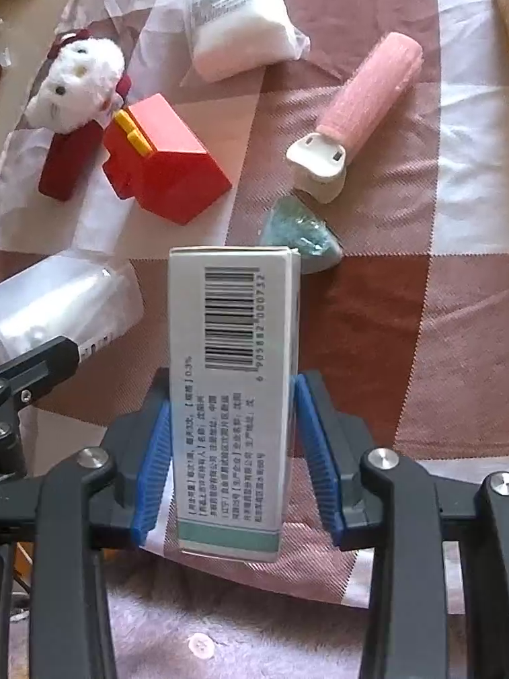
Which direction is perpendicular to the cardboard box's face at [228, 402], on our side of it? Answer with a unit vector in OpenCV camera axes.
x=-0.17, y=0.17, z=-0.97

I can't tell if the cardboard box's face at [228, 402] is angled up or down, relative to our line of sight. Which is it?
Down.

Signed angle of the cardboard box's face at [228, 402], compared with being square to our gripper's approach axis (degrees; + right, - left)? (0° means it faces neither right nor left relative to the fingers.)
-13

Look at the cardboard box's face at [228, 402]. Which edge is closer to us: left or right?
Right.

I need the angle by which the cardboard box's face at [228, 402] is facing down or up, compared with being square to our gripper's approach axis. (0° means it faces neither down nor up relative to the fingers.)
14 deg up.

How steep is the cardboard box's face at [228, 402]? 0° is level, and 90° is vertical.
12 deg.

